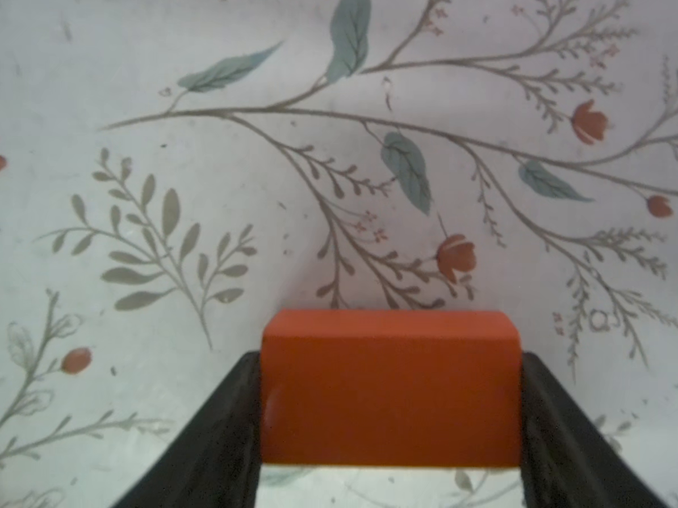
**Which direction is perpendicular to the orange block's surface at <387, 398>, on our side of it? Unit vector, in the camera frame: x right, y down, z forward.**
x=-0.14, y=0.19, z=-0.97

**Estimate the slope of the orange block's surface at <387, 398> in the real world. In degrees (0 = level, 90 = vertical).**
5 degrees

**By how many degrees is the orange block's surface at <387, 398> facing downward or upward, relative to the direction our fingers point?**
upward by 28 degrees

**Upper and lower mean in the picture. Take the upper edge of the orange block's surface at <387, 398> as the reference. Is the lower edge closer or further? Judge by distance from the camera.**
further

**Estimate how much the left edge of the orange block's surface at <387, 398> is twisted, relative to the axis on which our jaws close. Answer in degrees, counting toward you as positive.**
-1

